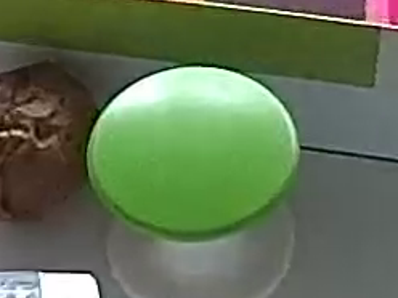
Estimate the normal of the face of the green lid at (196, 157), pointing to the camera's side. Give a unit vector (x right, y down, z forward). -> x=-0.06, y=-0.56, z=-0.83
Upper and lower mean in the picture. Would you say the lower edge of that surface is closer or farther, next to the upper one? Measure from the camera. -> closer
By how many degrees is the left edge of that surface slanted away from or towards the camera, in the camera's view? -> 4 degrees away
